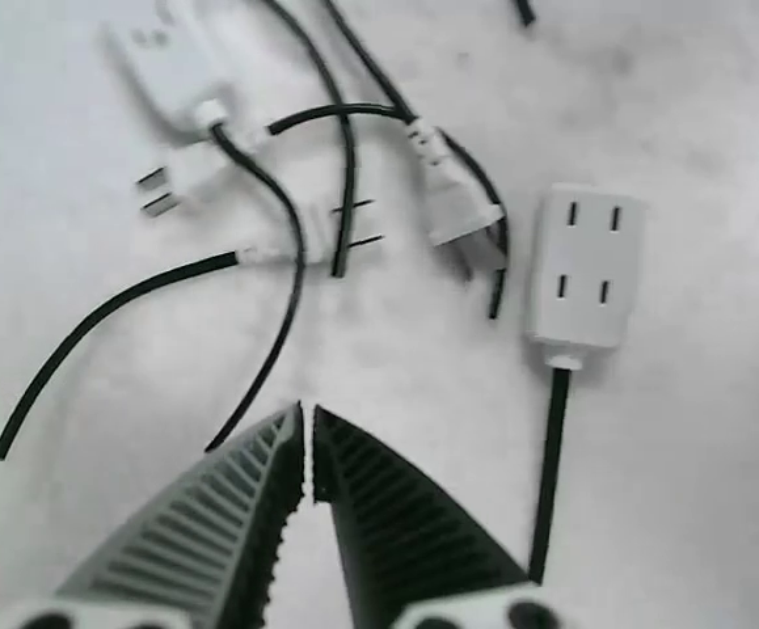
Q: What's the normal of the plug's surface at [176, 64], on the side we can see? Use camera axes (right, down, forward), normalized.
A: (0.04, 0.12, -0.99)
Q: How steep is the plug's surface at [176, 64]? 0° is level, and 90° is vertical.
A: 7 degrees
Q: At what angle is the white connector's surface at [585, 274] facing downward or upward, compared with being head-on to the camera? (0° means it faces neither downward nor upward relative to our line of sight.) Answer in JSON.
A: {"direction": "down", "degrees": 5}
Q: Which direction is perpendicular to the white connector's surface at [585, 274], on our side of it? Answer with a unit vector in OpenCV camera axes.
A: (-0.07, 0.15, -0.99)
